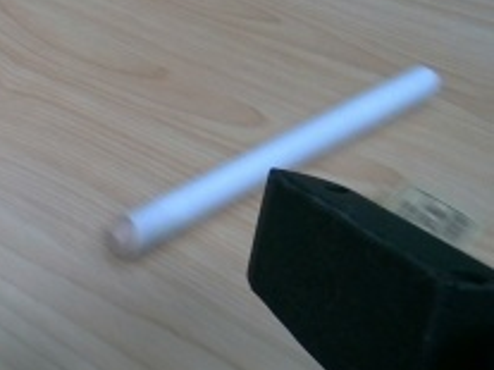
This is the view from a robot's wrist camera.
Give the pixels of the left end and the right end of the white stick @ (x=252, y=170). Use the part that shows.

(x=109, y=244) and (x=435, y=75)

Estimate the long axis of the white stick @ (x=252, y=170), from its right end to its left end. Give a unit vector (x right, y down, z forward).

[-0.68, 0.40, -0.61]

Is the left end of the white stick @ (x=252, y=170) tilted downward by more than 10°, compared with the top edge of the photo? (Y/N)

Y

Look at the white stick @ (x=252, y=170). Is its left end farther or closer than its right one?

closer

